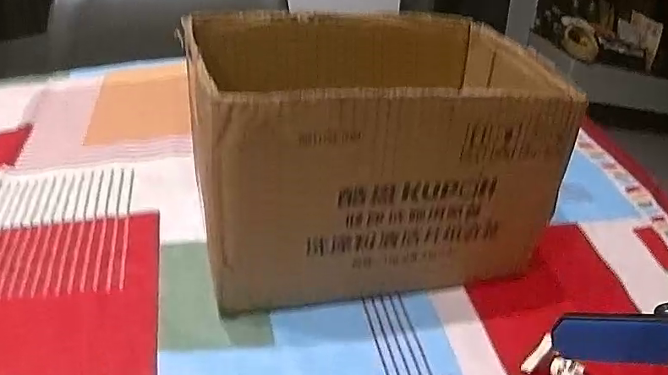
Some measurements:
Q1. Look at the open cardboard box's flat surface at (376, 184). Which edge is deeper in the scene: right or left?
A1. The right edge

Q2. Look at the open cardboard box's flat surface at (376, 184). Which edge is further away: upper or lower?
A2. The lower edge

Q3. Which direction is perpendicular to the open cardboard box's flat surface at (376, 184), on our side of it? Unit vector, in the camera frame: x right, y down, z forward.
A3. x=0.28, y=0.58, z=-0.77

